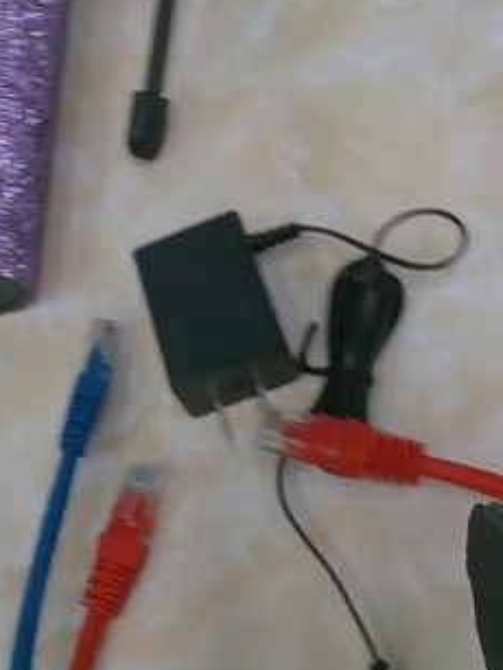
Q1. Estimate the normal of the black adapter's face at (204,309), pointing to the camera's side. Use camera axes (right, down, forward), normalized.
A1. (-0.20, -0.42, -0.89)

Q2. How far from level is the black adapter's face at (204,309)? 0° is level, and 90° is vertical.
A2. 2°

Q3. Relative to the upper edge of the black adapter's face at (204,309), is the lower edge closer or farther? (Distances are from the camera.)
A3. Closer

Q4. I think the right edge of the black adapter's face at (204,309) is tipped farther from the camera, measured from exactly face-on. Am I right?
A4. No

